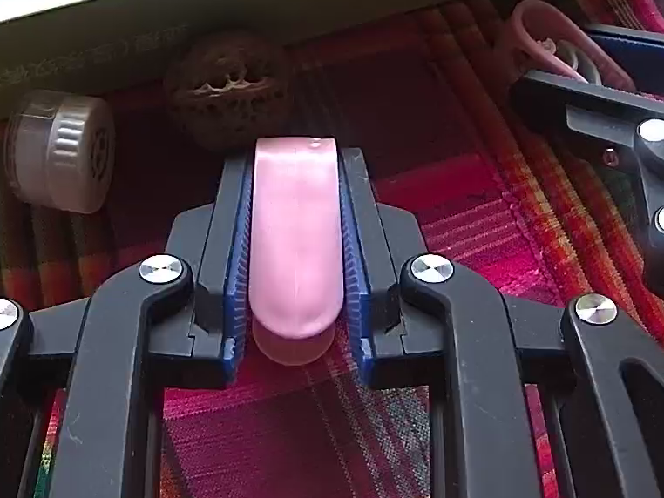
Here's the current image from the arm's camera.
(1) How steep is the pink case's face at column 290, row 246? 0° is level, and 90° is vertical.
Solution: 5°
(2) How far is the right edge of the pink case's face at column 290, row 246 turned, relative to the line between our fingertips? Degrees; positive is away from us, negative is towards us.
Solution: 3
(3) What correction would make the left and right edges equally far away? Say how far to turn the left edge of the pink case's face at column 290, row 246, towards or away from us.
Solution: turn it 4° away from us
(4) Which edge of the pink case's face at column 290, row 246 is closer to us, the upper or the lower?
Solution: the lower edge
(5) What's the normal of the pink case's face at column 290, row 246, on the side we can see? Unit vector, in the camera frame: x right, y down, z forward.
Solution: x=0.12, y=-0.36, z=-0.92
